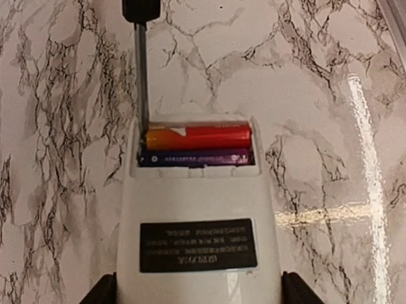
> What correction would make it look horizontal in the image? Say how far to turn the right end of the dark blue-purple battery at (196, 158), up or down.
turn it 1 degree down
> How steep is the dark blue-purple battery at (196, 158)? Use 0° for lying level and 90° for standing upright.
17 degrees
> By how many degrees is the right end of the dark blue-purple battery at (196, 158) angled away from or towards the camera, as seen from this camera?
2 degrees away
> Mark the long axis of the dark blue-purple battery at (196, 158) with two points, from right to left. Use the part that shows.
(253, 157) and (139, 159)
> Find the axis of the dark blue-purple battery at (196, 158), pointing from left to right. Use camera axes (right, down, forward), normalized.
x=1.00, y=-0.02, z=0.05
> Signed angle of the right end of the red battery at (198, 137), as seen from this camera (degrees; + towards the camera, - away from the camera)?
-3
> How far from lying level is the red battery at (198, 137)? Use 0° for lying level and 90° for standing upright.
17 degrees
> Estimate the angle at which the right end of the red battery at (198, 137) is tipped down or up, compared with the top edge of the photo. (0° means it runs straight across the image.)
3 degrees up
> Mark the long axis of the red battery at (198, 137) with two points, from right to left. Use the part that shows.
(251, 135) and (146, 140)
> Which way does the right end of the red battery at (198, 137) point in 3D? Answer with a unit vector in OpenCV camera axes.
x=1.00, y=-0.05, z=0.06
